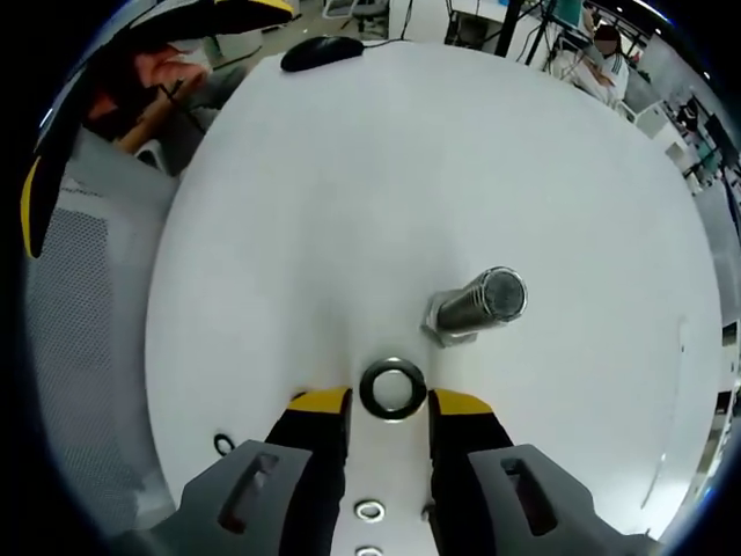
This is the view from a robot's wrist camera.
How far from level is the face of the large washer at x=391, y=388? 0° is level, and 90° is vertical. 0 degrees
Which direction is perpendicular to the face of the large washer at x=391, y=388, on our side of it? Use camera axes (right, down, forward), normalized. x=-0.03, y=-0.28, z=-0.96
